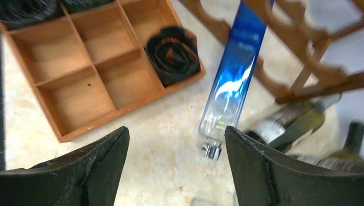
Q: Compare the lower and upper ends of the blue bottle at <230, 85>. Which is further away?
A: The upper end
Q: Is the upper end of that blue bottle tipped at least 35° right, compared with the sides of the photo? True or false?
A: False
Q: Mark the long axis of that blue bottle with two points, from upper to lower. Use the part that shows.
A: <256, 4> and <206, 157>
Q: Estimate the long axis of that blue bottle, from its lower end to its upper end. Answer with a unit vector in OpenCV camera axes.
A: (0.33, -0.94, 0.10)
